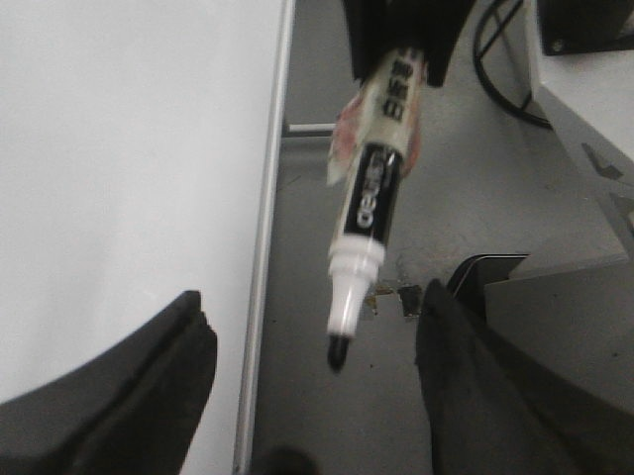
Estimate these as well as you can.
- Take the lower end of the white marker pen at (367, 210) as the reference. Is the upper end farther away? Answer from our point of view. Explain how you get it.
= Ends: upper (403, 48); lower (333, 370)
Axis, lower to upper (right, down, forward): [0.23, -0.90, 0.37]
Result: yes
